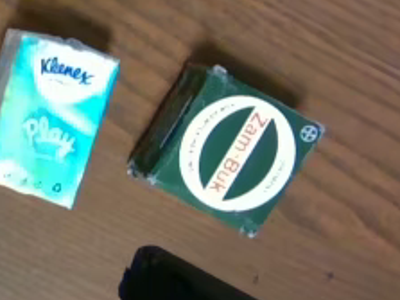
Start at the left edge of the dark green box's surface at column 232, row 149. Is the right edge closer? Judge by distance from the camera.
no

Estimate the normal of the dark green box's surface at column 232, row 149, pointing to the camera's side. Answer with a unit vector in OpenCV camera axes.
[0.50, 0.20, -0.85]

